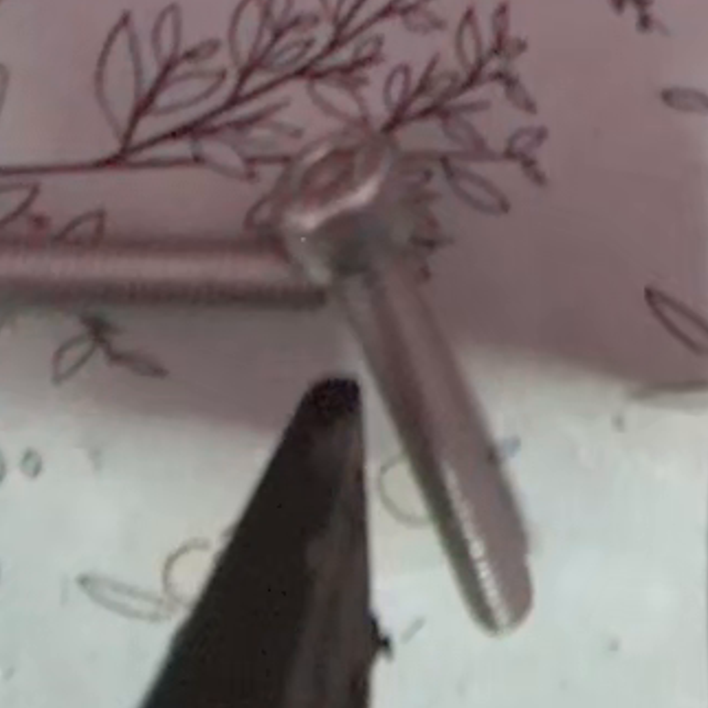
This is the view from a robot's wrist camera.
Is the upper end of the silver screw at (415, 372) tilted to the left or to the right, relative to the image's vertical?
Left.

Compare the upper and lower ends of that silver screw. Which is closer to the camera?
Upper.

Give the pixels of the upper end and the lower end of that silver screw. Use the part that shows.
(318, 149) and (524, 619)

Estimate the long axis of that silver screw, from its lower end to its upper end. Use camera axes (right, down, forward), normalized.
[-0.40, -0.72, -0.56]

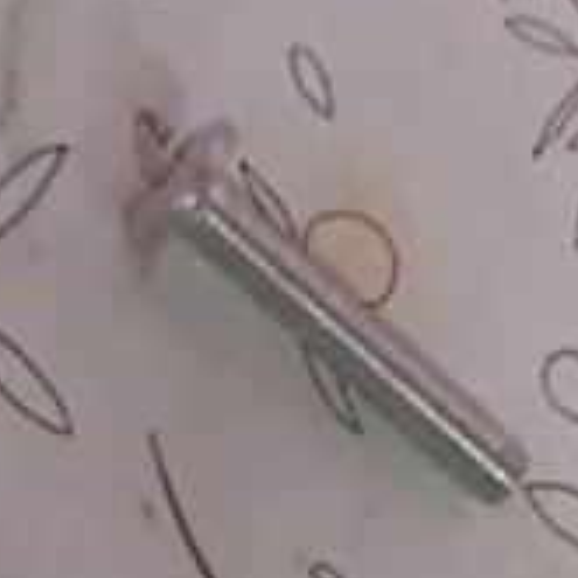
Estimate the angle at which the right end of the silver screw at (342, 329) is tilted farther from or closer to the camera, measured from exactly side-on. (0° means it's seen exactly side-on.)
6 deg farther.

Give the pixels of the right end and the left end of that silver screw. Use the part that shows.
(519, 493) and (159, 160)

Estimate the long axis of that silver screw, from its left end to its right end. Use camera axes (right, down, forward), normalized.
[0.76, 0.65, 0.08]

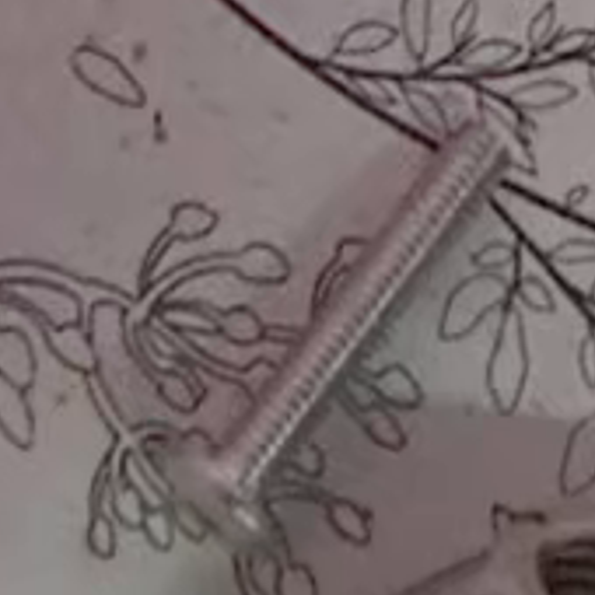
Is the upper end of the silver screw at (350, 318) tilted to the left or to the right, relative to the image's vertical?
Right.

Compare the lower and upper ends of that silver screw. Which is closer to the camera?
Lower.

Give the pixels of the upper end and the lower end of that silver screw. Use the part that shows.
(496, 118) and (195, 528)

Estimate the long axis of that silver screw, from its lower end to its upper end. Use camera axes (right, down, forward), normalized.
[0.62, -0.75, 0.23]

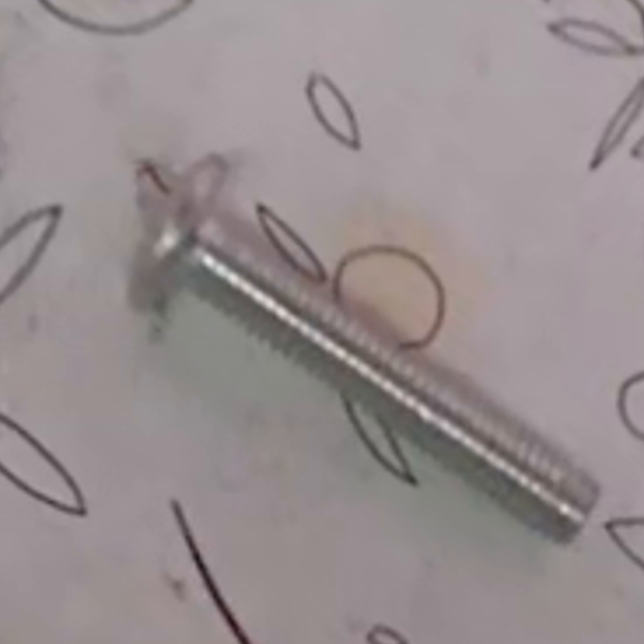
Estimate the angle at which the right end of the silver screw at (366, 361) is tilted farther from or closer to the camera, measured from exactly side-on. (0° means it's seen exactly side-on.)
2 deg closer.

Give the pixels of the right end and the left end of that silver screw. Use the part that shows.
(592, 519) and (128, 195)

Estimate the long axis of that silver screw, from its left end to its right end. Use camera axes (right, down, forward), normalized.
[0.84, 0.54, -0.06]

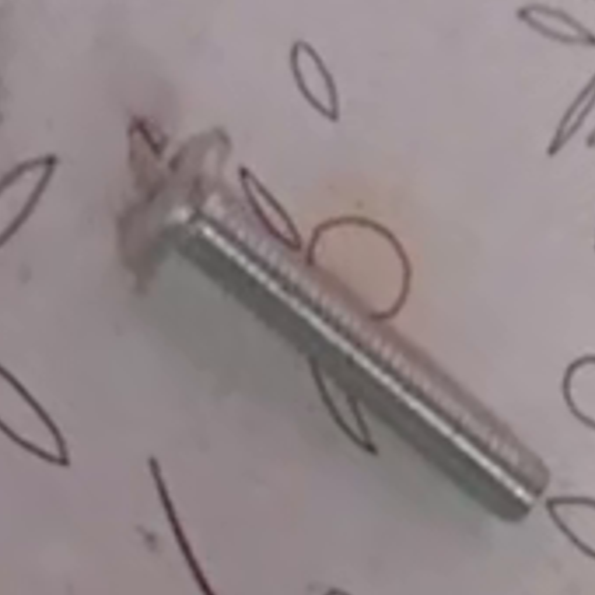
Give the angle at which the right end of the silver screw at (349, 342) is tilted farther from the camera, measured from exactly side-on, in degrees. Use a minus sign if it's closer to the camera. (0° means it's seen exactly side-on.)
10

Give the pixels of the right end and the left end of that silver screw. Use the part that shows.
(540, 500) and (151, 179)

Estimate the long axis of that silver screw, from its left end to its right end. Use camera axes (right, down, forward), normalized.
[0.79, 0.60, 0.15]

